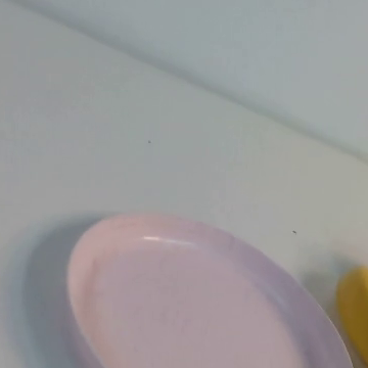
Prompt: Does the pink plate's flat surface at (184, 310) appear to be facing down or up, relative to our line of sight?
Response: Up

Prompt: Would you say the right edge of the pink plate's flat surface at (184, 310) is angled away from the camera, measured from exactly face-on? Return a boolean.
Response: True

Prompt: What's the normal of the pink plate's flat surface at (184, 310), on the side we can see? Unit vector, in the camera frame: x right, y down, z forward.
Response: [0.42, -0.79, -0.45]

